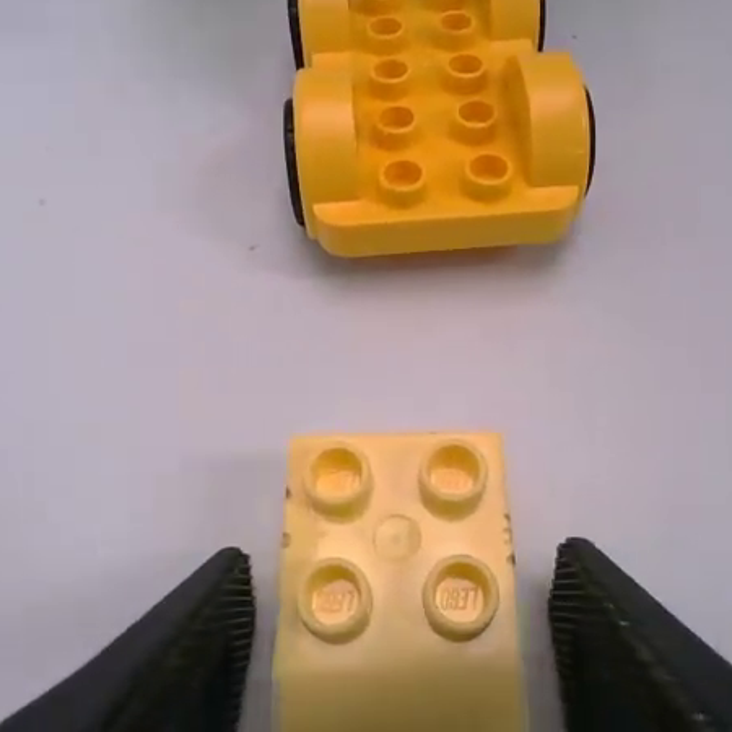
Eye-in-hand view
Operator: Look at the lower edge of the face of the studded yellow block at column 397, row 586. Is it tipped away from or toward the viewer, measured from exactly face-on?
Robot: Toward the viewer.
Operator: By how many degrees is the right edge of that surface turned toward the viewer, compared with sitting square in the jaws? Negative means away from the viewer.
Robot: 2
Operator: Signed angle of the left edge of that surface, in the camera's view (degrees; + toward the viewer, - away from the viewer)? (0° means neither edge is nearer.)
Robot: -2
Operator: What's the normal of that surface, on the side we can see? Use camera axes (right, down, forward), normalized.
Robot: [-0.08, -0.50, -0.86]
